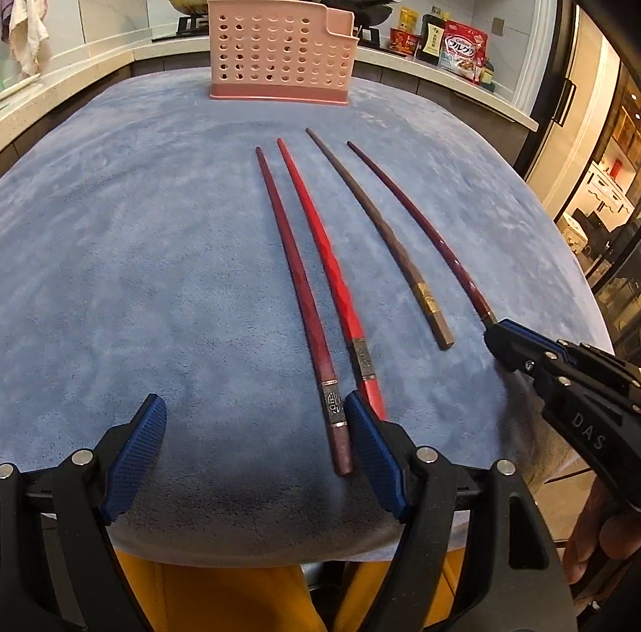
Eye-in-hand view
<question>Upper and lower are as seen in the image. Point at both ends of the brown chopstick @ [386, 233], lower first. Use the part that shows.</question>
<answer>[449, 348] and [306, 129]</answer>
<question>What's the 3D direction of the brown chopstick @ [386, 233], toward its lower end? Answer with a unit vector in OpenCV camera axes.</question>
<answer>x=0.30, y=0.84, z=-0.46</answer>
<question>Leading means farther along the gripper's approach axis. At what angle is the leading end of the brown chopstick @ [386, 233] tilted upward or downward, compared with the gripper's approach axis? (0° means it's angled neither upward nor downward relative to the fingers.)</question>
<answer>43° up</answer>
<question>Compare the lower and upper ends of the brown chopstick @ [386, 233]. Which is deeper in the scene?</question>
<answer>upper</answer>
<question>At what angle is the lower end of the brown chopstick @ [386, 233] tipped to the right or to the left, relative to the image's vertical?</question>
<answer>33° right</answer>
